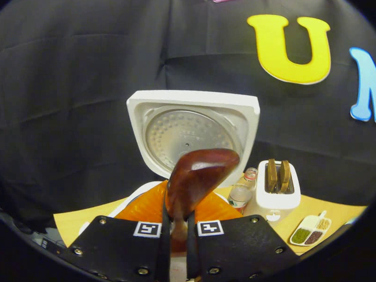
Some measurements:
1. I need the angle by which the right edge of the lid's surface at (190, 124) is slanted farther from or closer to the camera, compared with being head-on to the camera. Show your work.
Normal (right, down, forward): x=-0.32, y=0.62, z=-0.72
Result: closer to the camera by 21 degrees
